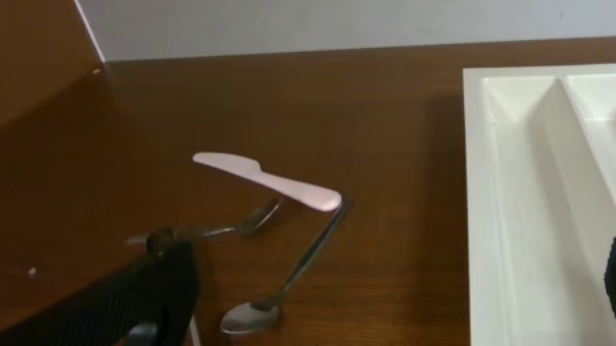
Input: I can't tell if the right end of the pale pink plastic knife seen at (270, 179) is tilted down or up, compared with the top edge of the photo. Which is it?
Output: Down.
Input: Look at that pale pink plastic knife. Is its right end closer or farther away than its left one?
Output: Closer.
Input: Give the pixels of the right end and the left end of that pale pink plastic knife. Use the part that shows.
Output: (339, 207) and (197, 149)
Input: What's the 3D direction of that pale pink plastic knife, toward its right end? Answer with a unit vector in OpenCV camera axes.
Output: x=0.72, y=0.27, z=-0.64
